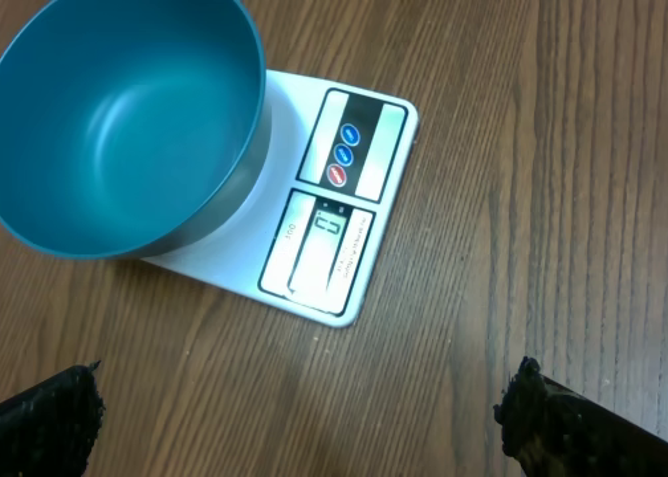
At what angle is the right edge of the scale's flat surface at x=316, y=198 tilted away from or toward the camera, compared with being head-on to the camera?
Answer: Toward by 6 deg
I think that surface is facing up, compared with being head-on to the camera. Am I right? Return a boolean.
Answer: True
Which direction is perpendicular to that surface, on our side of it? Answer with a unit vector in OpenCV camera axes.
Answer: [-0.06, -0.21, -0.98]
